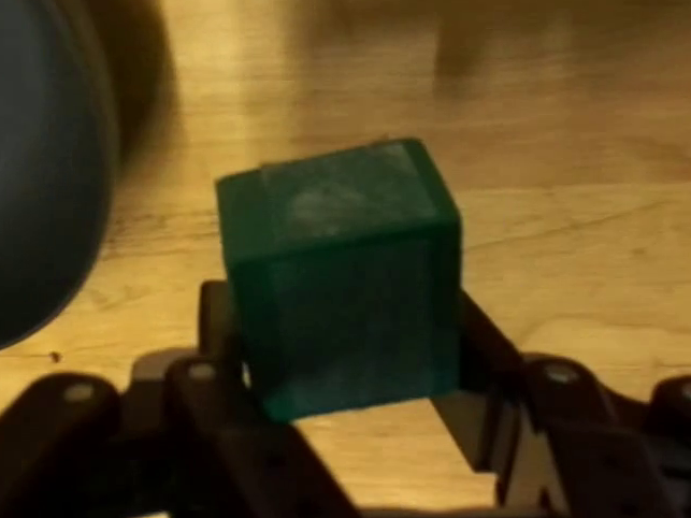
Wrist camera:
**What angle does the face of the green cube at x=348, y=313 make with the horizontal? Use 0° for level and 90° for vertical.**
14°

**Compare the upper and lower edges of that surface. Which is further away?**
The lower edge

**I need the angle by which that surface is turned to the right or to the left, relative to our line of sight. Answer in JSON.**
{"direction": "right", "degrees": 13}

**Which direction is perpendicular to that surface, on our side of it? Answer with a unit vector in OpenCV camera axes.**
[0.18, 0.48, -0.86]

